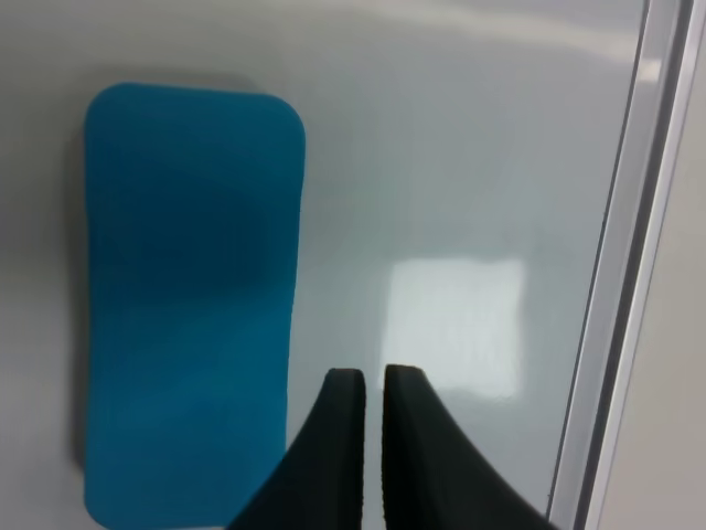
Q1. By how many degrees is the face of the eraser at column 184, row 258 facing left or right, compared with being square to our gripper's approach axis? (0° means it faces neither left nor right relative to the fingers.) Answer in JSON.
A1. {"direction": "right", "degrees": 14}

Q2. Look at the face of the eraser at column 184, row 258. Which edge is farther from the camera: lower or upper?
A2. lower

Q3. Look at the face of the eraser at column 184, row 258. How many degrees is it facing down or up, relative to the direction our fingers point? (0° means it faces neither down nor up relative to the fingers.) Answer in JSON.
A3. {"direction": "up", "degrees": 12}

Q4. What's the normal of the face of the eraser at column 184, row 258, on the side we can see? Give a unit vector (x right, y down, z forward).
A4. [0.26, 0.17, -0.95]

